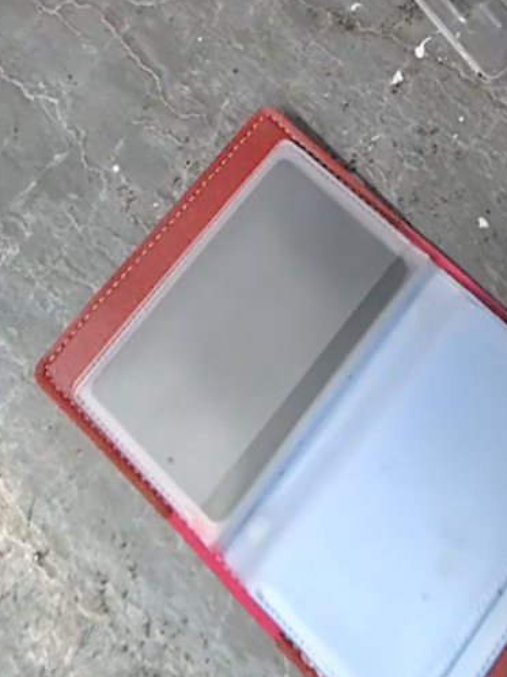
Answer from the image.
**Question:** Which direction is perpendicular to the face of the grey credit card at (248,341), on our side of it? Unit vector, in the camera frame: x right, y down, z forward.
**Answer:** [-0.22, -0.15, -0.96]

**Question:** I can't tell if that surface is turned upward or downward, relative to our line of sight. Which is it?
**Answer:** upward

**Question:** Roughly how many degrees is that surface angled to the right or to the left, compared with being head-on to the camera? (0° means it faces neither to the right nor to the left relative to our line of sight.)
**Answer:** 13° to the left

